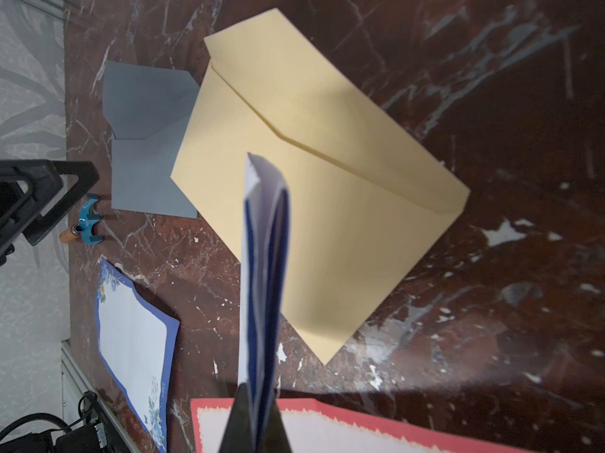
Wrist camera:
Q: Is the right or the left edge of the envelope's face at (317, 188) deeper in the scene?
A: The left edge
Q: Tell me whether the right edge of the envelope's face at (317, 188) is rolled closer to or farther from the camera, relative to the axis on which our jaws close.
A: Closer to the camera
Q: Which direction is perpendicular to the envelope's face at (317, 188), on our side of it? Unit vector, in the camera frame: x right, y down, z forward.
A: [-0.53, 0.01, -0.85]
